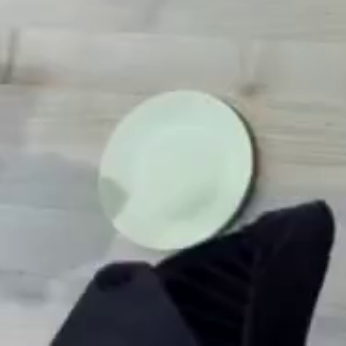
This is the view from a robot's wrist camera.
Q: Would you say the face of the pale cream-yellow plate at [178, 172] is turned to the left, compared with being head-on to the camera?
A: Yes.
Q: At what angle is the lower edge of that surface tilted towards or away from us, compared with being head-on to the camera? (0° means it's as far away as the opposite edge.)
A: Towards by 13 degrees.
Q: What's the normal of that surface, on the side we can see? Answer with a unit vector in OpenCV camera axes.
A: x=-0.52, y=-0.19, z=-0.83
